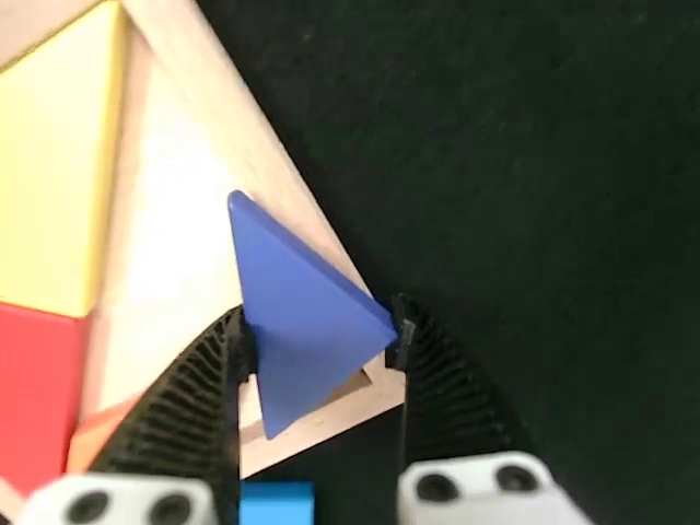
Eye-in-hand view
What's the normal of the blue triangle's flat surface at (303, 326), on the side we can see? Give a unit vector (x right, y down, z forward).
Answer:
[-0.13, 0.44, -0.89]
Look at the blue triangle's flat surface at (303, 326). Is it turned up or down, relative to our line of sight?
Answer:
down
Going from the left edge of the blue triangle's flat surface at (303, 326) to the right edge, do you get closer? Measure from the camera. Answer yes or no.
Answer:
yes
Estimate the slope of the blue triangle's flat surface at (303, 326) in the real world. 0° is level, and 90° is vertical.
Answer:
12°
